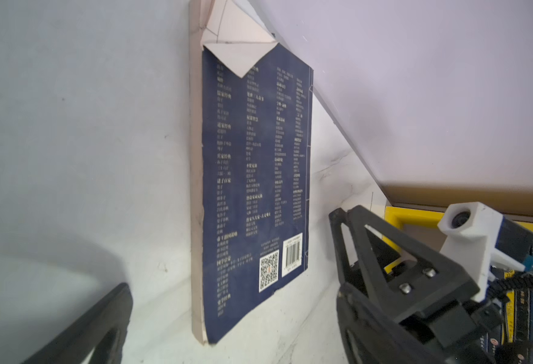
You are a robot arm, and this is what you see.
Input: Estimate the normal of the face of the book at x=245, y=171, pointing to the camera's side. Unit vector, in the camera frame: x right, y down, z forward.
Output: [0.79, 0.06, -0.61]
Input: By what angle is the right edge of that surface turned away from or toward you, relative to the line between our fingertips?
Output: 43° away
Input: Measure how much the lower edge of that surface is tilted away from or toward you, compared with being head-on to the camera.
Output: 3° away
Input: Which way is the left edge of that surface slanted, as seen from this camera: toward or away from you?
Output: toward
